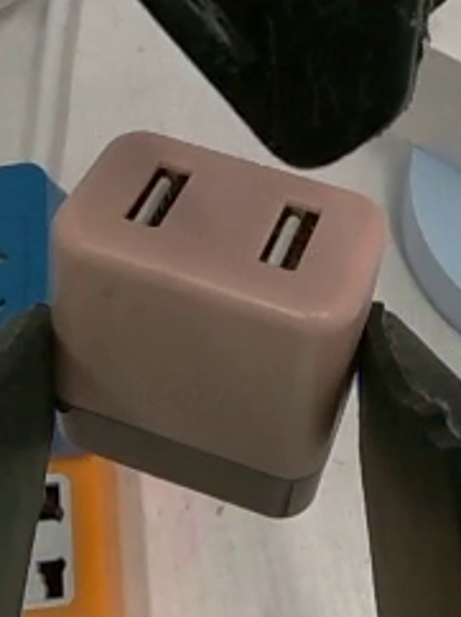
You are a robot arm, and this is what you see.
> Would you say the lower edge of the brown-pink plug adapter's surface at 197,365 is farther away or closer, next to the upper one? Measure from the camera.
Farther away.
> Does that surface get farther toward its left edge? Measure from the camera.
Yes.
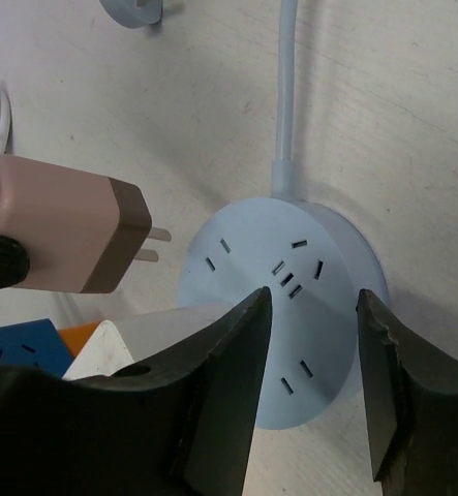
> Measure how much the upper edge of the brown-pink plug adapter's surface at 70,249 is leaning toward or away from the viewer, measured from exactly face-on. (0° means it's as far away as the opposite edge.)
Toward by 41°.
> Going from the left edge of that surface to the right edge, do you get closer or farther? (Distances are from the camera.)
Farther.
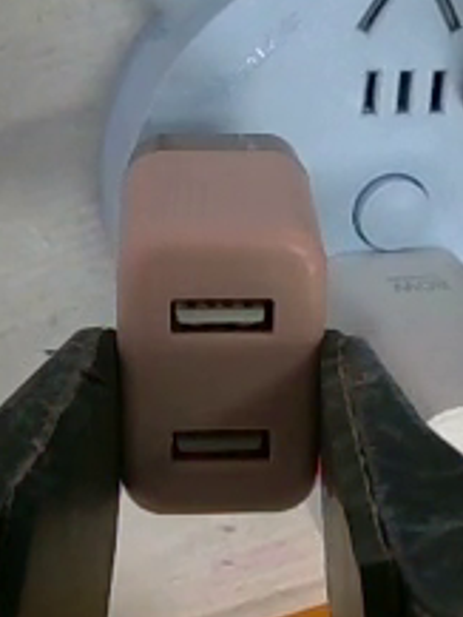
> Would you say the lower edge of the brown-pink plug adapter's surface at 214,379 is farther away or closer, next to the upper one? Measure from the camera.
Farther away.
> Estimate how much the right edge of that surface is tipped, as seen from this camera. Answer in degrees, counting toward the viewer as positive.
-1
